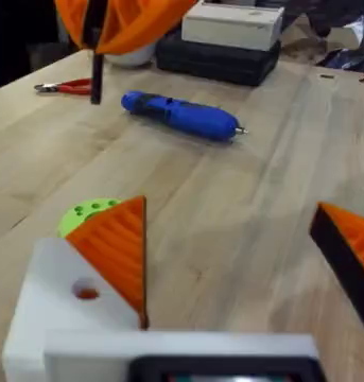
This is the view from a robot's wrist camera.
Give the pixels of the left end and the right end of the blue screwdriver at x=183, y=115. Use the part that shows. x=122, y=97 and x=246, y=133
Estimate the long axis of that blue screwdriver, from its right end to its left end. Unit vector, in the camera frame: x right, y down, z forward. (-0.83, -0.34, 0.43)
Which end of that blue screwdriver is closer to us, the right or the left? The right end.
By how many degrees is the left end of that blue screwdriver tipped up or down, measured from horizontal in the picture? 16° up.
